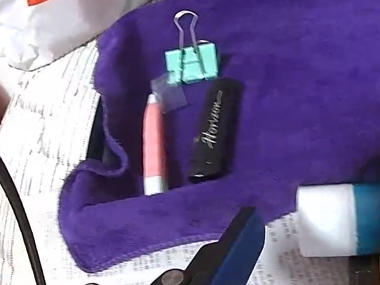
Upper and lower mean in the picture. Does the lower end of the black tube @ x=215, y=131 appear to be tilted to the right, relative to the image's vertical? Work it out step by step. Ends: lower x=206, y=186; upper x=227, y=78
Result: nope
